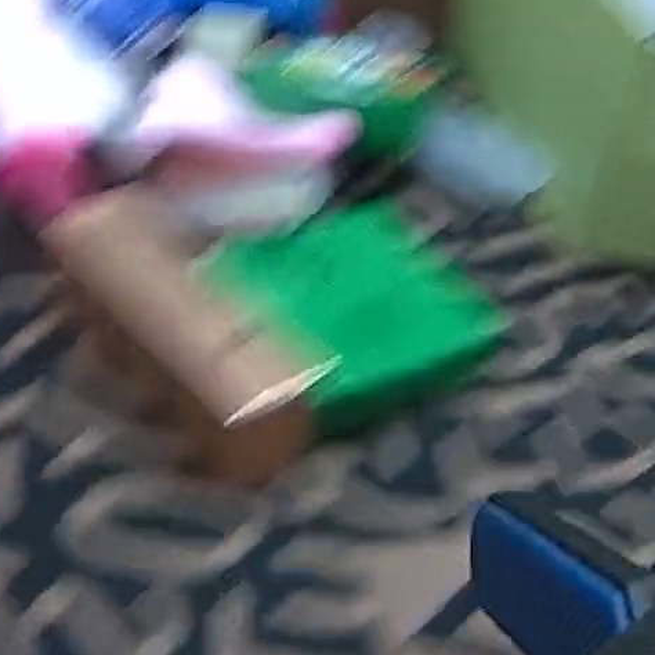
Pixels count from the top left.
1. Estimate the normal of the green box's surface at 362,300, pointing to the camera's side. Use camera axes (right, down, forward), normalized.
[0.19, -0.72, -0.67]
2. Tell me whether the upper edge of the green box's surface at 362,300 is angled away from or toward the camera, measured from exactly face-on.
away
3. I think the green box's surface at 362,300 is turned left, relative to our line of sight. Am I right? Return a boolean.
false
